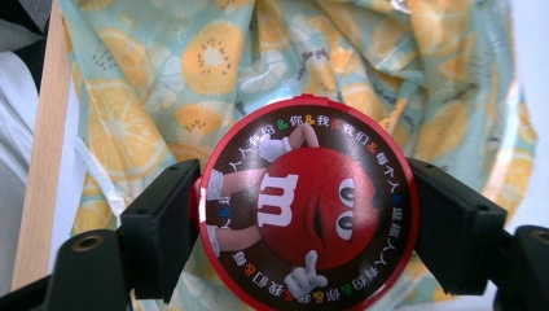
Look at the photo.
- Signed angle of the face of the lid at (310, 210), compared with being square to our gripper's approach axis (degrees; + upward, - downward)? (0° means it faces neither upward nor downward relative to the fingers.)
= 21
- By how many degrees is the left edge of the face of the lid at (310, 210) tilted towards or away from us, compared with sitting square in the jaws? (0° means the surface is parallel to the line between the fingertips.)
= 1° towards us
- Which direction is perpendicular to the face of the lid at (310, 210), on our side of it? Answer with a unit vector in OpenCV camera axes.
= (0.03, -0.06, -1.00)
